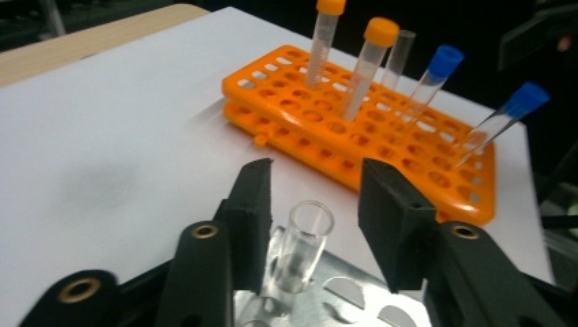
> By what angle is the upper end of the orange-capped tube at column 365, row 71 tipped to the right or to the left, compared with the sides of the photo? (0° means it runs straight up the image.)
24 degrees right
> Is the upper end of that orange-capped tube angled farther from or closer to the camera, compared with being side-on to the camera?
closer
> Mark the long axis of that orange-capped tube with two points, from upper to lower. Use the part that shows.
column 388, row 19 and column 344, row 118
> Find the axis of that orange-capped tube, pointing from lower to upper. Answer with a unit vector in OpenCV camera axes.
[0.19, -0.64, -0.74]
